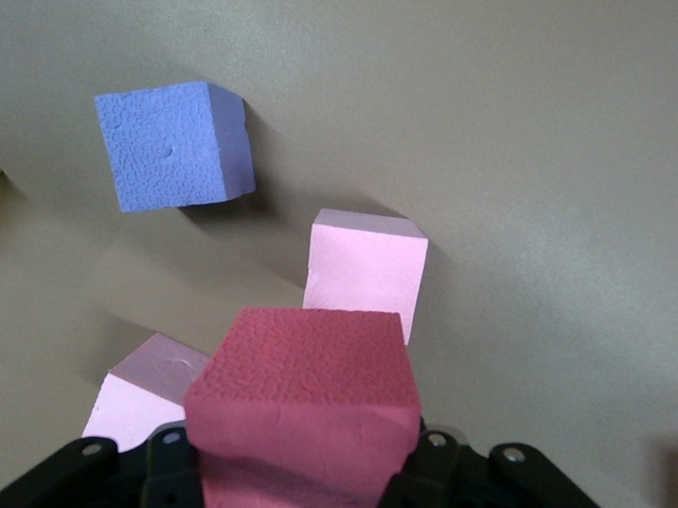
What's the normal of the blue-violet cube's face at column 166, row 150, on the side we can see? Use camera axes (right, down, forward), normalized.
[-0.05, 0.21, -0.98]
